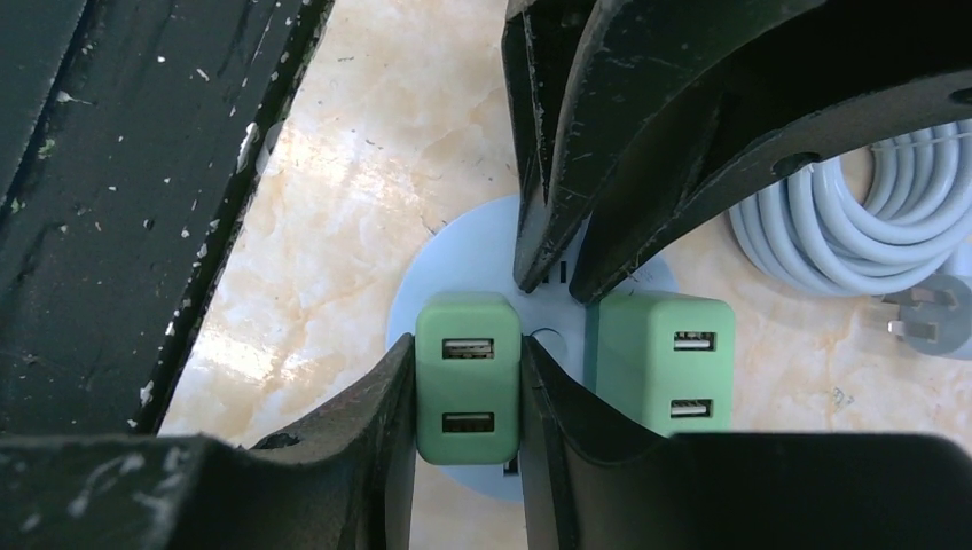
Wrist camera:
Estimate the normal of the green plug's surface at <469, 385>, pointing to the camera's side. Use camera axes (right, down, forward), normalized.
(0.09, 0.01, -1.00)
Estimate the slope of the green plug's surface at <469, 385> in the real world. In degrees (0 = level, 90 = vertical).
5°
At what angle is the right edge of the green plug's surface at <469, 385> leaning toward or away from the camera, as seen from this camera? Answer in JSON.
{"direction": "away", "degrees": 3}
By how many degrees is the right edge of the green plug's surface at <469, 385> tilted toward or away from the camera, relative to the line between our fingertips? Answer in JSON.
{"direction": "away", "degrees": 4}
